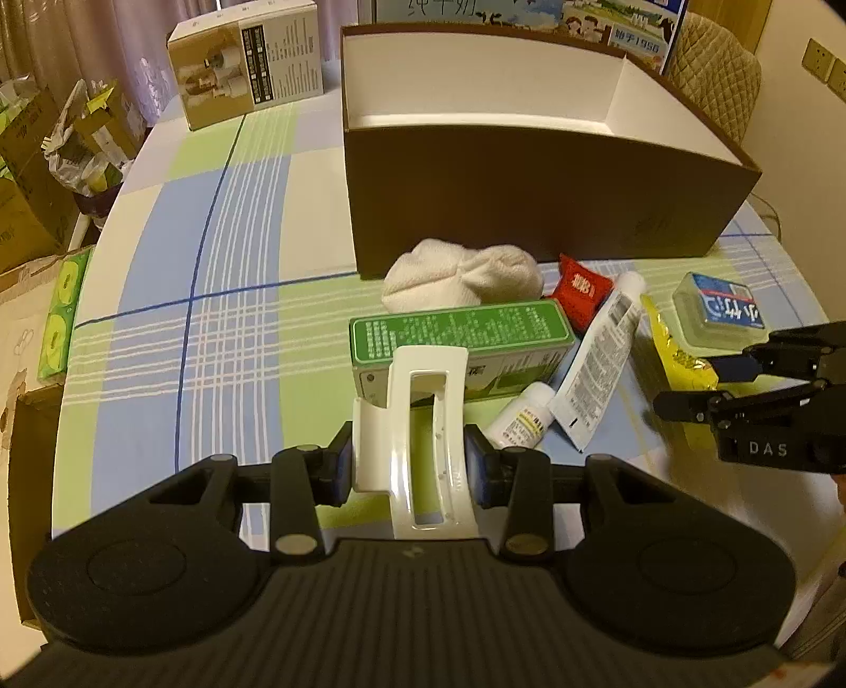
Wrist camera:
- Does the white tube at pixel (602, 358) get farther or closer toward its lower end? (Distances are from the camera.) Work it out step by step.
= Ends: lower (563, 443); upper (635, 271)
Axis, upper to lower (right, down, forward): [-0.55, 0.75, -0.37]
Result: Closer.
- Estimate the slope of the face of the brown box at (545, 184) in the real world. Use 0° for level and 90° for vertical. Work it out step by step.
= Normal (right, down, forward): [0.16, 0.86, -0.48]
Up: [0.06, -0.49, -0.87]
Result: 89°.
